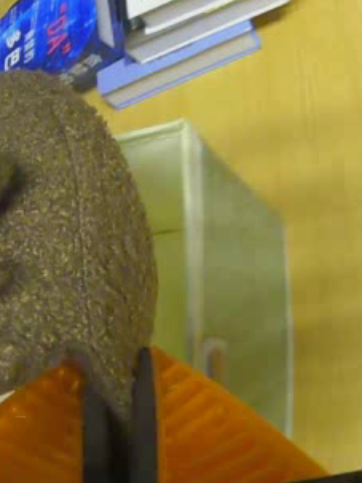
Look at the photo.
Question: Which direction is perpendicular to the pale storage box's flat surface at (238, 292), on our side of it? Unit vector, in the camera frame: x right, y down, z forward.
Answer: x=0.91, y=-0.11, z=-0.39

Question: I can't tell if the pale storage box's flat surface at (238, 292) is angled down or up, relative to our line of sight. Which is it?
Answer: Up

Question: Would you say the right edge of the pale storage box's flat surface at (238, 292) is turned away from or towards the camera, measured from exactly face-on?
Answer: Away

